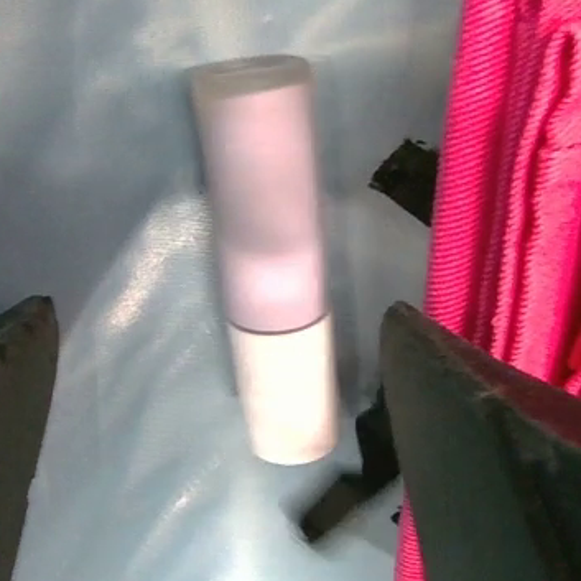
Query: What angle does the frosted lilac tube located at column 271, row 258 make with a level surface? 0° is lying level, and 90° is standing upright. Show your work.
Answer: Ends: upper column 248, row 58; lower column 294, row 463
Axis, lower to upper (right, down, forward): (-0.09, -0.90, -0.43)
Up: (0.10, 0.43, -0.90)
Result: 0 deg.
